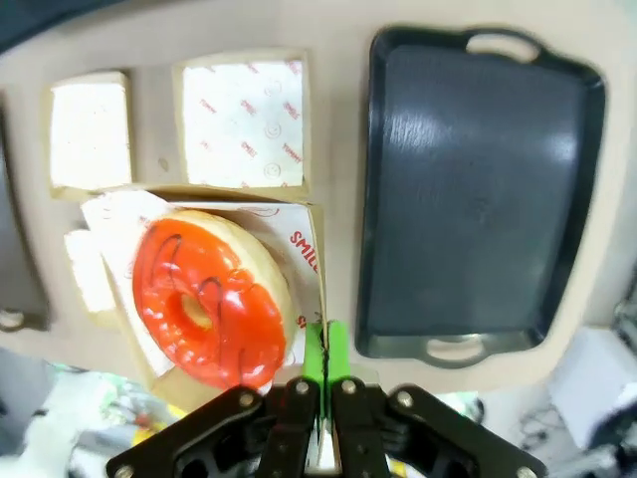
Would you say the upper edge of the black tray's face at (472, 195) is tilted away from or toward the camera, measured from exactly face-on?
toward

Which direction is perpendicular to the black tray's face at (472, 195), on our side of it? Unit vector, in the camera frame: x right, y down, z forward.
[-0.02, 0.41, -0.91]

